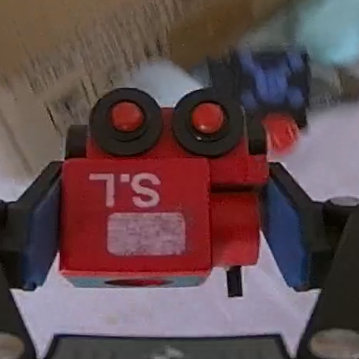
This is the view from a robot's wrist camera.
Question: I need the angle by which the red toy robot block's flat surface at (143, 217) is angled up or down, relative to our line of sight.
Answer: 9 degrees up

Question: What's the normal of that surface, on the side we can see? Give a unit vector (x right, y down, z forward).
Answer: [0.03, -0.21, -0.98]

